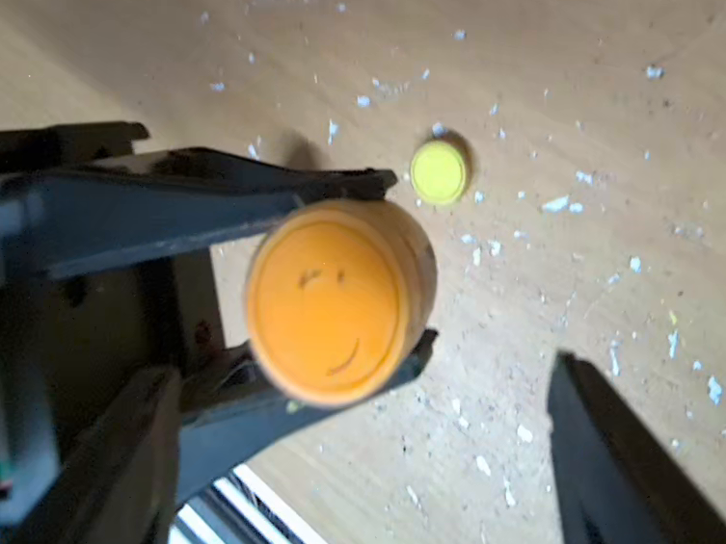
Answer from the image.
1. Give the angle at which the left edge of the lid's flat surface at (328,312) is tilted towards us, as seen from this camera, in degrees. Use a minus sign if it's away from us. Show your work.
Normal (right, down, forward): [-0.17, 0.19, -0.97]
Result: -13
